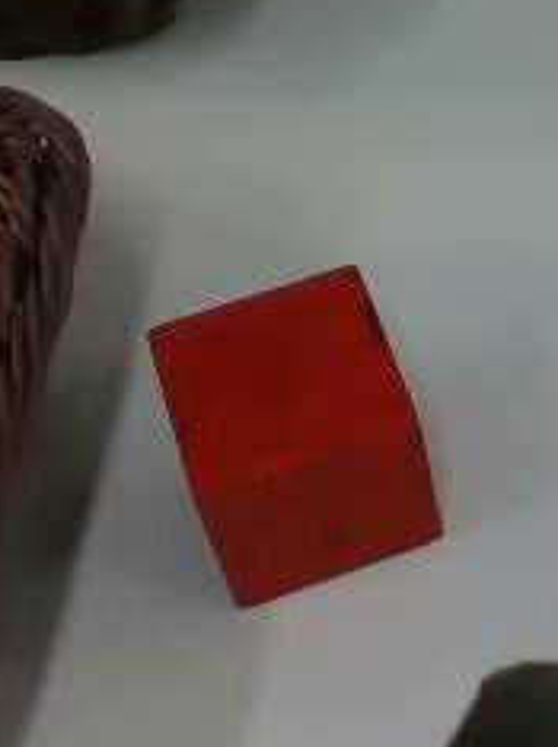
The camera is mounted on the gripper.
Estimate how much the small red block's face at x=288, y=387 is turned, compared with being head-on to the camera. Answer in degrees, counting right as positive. -13
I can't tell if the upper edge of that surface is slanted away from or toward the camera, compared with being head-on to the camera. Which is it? away
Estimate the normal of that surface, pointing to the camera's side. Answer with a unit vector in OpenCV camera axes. (-0.18, -0.58, -0.80)
